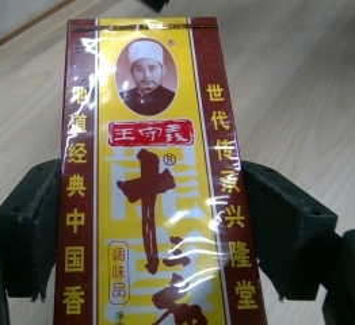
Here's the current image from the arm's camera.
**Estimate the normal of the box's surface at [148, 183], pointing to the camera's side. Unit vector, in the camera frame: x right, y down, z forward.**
(0.16, -0.35, -0.92)

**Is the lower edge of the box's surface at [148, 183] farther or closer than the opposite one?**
closer

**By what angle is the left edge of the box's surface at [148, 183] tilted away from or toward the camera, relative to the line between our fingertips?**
0 deg

